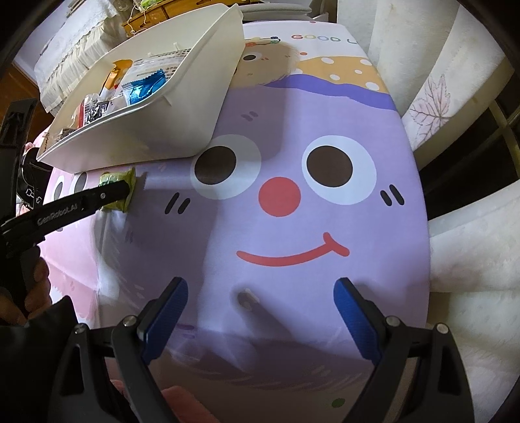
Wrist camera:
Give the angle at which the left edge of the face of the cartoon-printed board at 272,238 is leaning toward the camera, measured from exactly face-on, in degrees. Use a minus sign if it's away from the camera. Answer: -5
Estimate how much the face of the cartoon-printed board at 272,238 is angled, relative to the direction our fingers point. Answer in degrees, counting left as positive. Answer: 10
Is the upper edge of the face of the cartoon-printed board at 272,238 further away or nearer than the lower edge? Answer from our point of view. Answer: Further away
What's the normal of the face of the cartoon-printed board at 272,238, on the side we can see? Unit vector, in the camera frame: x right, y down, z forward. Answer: x=-0.15, y=-0.28, z=-0.95
